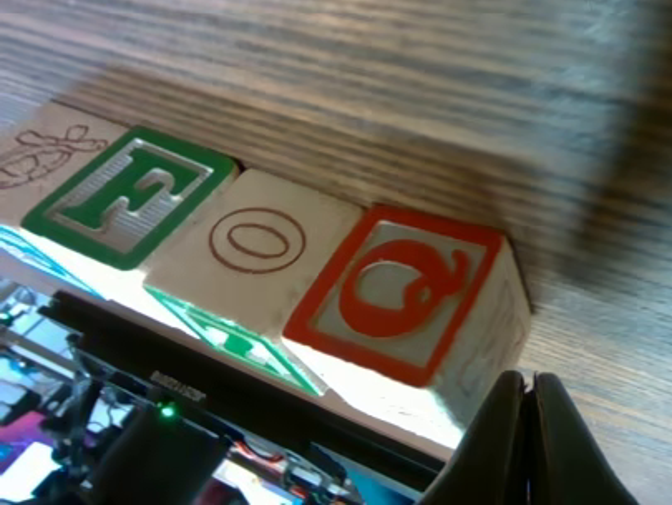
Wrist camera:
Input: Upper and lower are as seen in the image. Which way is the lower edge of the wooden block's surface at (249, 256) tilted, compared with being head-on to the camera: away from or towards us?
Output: Towards
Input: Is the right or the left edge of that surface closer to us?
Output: Right
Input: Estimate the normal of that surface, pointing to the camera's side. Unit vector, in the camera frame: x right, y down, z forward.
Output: [-0.24, -0.52, -0.82]
